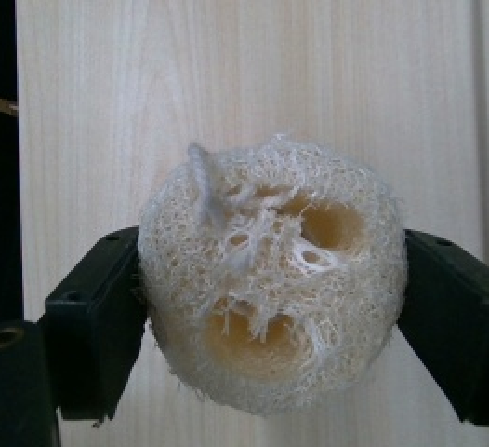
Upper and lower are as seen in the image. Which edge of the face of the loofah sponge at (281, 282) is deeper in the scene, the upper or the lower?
the lower edge

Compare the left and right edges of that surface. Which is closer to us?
the left edge

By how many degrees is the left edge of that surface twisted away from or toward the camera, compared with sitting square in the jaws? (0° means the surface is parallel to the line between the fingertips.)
toward the camera by 2 degrees

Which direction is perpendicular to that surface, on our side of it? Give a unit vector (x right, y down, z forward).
[0.08, 0.14, -0.99]

